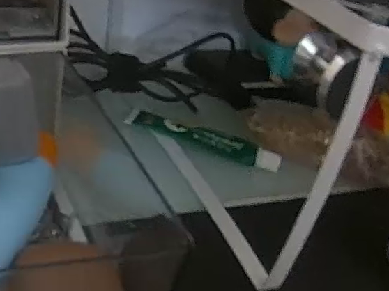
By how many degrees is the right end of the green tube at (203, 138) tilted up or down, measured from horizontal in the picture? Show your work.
Ends: right (279, 166); left (126, 114)
Result: 19 degrees down.

